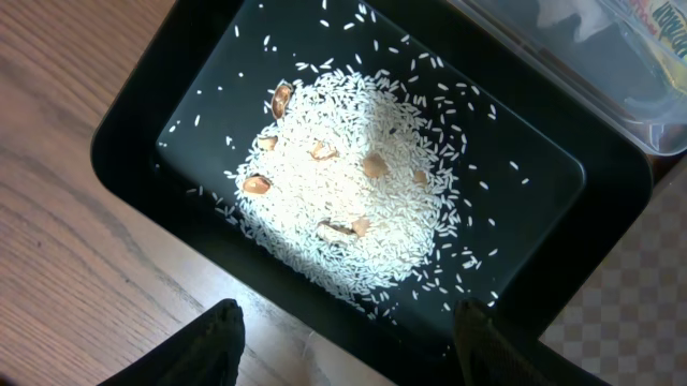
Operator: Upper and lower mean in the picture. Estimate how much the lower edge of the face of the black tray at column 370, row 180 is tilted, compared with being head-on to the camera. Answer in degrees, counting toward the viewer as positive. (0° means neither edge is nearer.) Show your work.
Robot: Normal (right, down, forward): x=-0.02, y=0.10, z=-0.99
Result: -4
